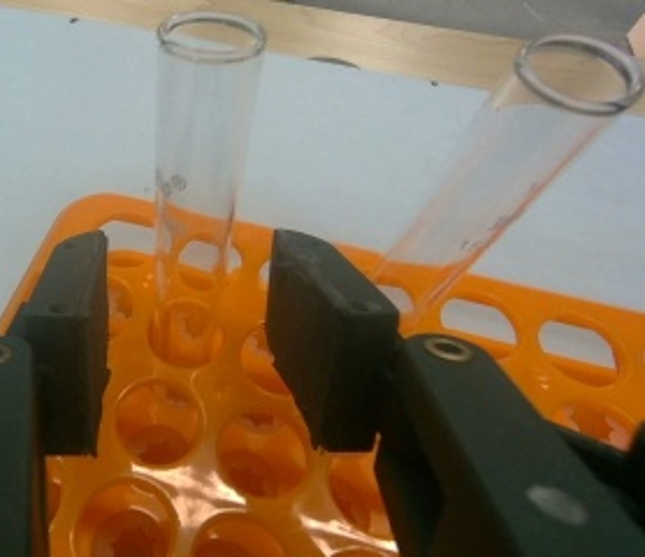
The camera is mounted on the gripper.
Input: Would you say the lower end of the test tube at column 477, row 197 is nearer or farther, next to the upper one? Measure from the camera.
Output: farther
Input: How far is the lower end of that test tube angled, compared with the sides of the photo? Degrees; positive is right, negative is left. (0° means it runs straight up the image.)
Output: -39
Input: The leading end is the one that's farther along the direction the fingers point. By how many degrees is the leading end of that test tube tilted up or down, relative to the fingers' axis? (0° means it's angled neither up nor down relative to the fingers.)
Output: 48° down
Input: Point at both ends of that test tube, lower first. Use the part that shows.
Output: column 381, row 316 and column 604, row 43
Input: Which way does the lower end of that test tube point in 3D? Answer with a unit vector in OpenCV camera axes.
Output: (-0.24, 0.50, 0.84)
